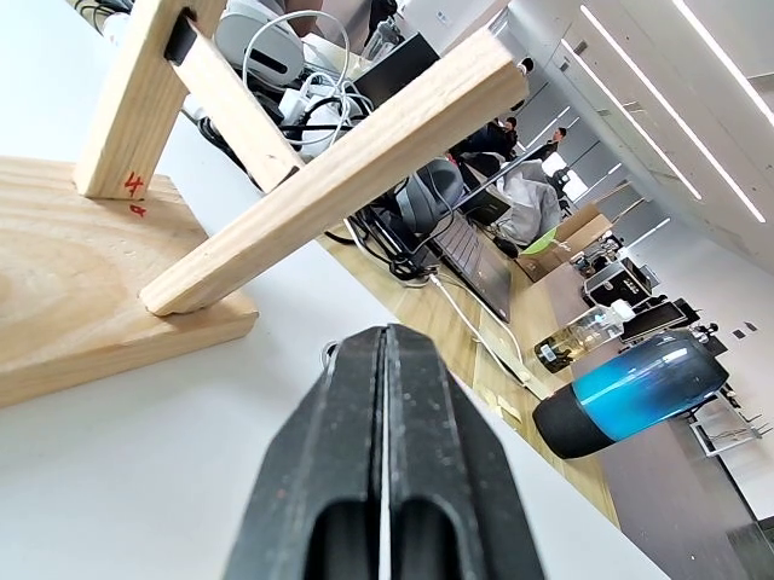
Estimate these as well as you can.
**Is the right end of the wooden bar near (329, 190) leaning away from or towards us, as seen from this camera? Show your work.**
Ends: right (516, 58); left (154, 314)
Axis, left to right (right, down, forward): [0.82, -0.42, -0.40]
Result: towards us

